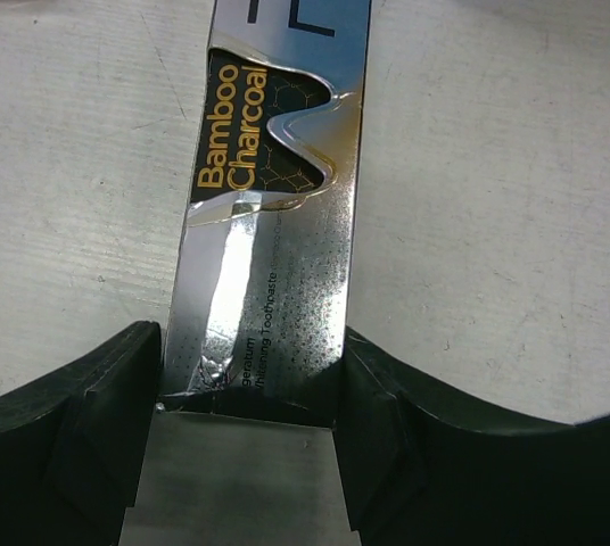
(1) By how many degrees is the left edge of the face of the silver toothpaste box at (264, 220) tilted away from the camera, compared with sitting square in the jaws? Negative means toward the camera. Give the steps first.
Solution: Normal (right, down, forward): [0.16, -0.15, -0.97]
Line between the fingertips: [0.99, 0.00, 0.14]
Result: -1
